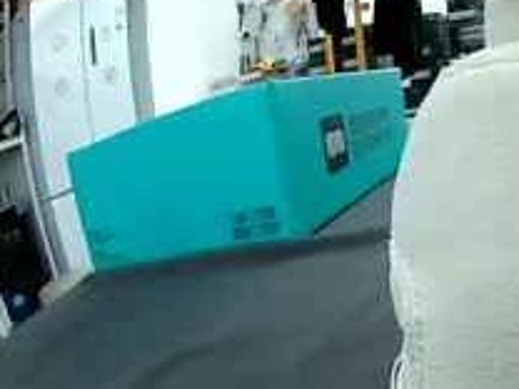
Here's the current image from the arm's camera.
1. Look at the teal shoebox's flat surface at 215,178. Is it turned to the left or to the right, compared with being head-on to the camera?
to the left
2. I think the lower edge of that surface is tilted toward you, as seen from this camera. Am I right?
no
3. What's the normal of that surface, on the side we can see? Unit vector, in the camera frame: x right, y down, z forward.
(-0.51, 0.25, -0.82)
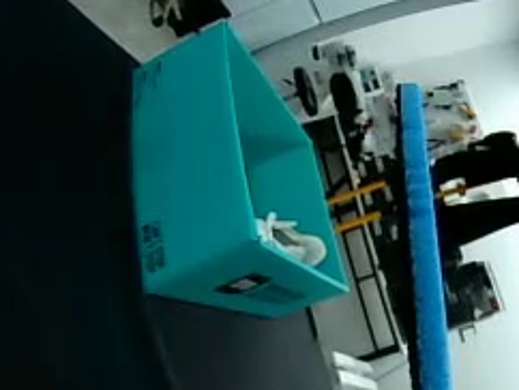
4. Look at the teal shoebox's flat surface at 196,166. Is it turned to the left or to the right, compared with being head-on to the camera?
to the left
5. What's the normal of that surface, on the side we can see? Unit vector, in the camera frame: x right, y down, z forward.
(-0.42, -0.32, -0.85)
